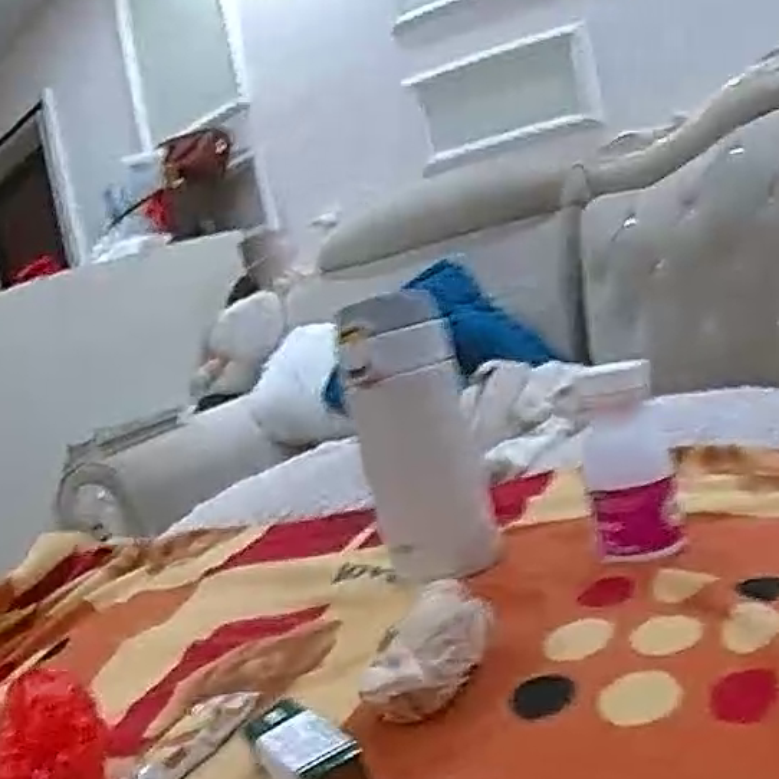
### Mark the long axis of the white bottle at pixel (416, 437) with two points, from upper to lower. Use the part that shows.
(388, 293) and (448, 581)

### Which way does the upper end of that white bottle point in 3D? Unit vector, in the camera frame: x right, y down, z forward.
(-0.22, -0.97, -0.09)

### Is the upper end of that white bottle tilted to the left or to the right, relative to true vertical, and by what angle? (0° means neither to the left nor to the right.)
Right by 3 deg.

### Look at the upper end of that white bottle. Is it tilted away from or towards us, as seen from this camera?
Towards.

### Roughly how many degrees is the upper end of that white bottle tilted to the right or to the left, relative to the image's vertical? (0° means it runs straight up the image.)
Left by 12 deg.

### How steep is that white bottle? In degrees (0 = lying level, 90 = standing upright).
87 deg.

